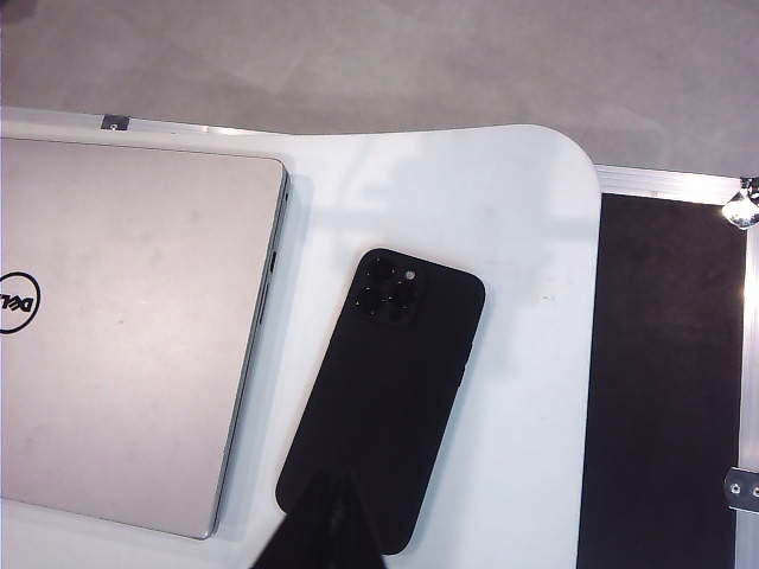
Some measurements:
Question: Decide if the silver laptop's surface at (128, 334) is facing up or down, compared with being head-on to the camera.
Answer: up

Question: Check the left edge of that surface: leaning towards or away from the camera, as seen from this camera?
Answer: away from the camera

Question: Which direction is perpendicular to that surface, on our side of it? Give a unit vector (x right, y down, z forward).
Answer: (-0.15, -0.24, -0.96)

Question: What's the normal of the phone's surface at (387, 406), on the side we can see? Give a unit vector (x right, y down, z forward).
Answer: (-0.04, -0.22, -0.97)

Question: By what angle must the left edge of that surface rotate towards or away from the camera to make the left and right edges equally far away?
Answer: turn it towards the camera by 1°

